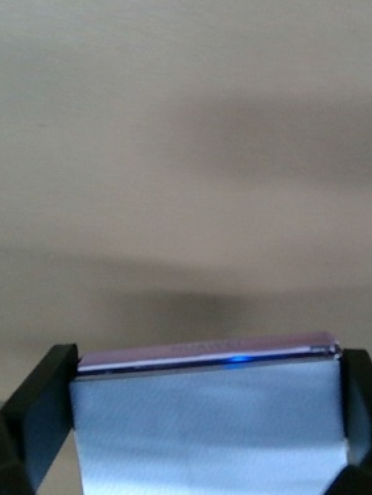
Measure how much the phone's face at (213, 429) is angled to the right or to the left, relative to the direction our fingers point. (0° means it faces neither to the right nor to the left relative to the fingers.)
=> 0°.
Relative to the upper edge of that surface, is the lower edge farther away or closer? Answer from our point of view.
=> Farther away.
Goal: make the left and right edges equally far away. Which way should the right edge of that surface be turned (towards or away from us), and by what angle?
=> Turn it away from us by 4°.
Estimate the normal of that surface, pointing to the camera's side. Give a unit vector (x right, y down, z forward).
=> x=-0.11, y=0.22, z=-0.97
